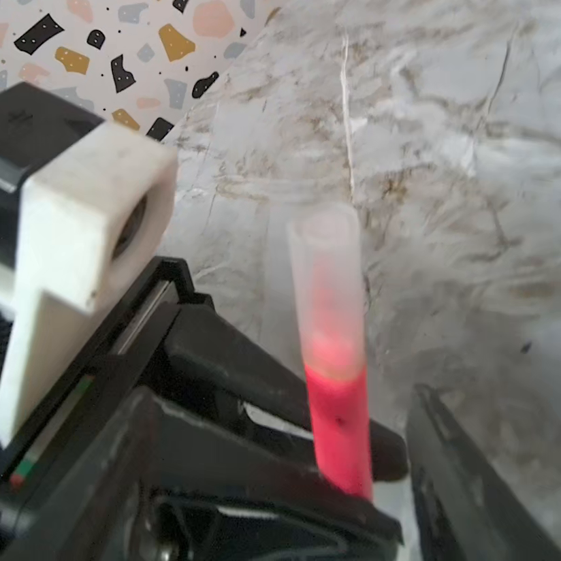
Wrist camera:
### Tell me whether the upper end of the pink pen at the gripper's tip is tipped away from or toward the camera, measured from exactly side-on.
toward

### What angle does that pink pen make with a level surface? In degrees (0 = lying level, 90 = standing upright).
58 deg

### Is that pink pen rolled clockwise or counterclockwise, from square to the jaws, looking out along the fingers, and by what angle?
counterclockwise by 5 deg

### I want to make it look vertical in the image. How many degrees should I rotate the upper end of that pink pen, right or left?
turn it right by 3 deg

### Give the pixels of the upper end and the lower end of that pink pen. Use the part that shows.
(327, 204) and (343, 499)

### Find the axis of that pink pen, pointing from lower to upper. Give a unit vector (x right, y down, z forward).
(-0.09, -0.76, -0.64)

